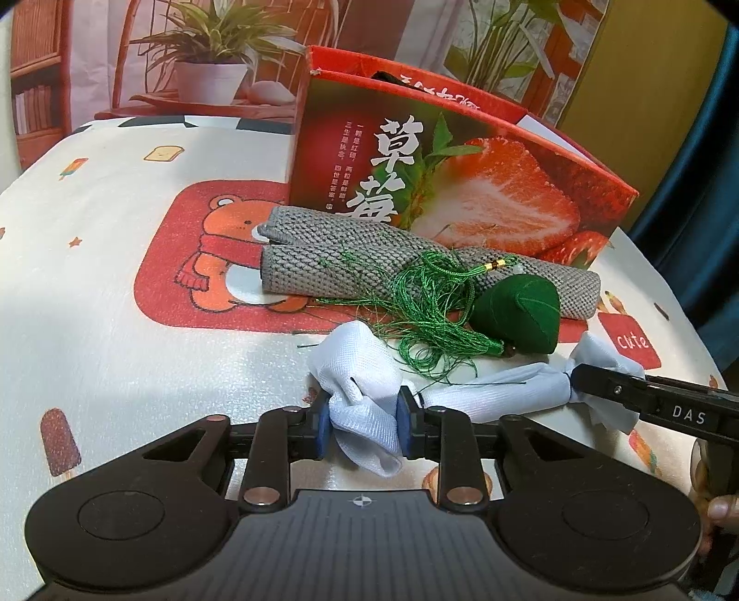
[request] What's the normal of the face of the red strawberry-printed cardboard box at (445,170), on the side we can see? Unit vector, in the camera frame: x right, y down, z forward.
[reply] (0.14, 0.72, -0.68)
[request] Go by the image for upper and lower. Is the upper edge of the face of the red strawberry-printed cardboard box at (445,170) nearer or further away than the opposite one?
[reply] nearer
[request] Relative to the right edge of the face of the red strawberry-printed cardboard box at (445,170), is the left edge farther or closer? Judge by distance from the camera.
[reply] closer
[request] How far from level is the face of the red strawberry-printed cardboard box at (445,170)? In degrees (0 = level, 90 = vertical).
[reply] 89 degrees
